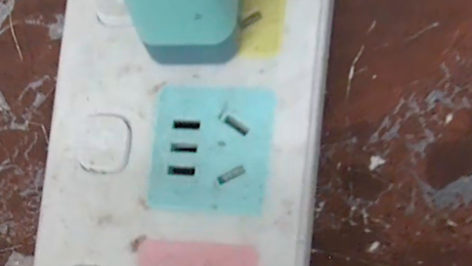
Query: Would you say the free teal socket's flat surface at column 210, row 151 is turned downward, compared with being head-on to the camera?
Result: no
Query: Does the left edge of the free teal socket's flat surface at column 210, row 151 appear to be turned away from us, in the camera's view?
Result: yes
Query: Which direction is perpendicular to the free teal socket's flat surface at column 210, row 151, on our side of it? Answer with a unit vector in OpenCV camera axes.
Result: (-0.13, -0.35, -0.93)
